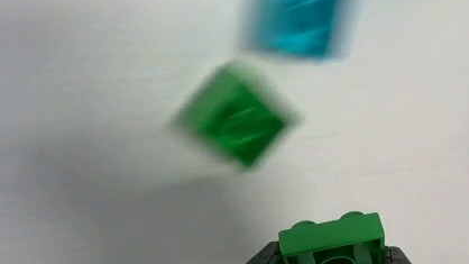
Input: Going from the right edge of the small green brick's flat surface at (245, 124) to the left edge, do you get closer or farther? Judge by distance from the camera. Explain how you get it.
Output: Normal (right, down, forward): (0.39, 0.28, -0.88)
Result: closer
